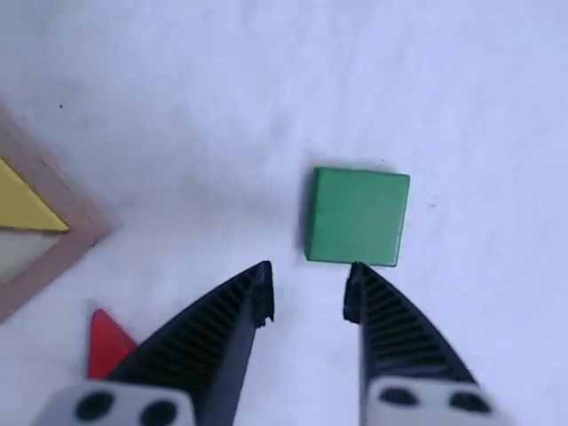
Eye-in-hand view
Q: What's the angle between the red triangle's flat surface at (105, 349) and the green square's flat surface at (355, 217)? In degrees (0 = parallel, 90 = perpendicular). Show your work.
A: Normal (right, down, forward): [0.01, 0.18, -0.98]
Other normal: [0.01, 0.19, -0.98]
Result: 1°
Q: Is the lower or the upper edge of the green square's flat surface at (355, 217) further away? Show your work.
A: Normal (right, down, forward): [0.01, 0.19, -0.98]
Result: lower
